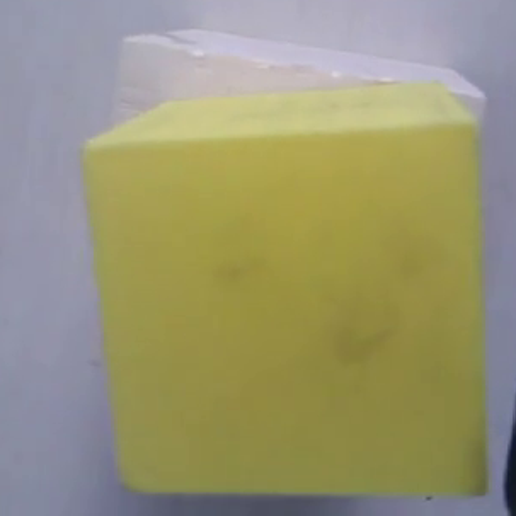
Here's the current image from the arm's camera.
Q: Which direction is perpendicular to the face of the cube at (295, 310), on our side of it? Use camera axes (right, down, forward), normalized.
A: x=-0.08, y=0.28, z=-0.96
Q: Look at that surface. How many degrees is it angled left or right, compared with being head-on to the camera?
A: left by 3°
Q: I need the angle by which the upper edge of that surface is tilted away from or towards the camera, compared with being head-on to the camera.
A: towards by 20°
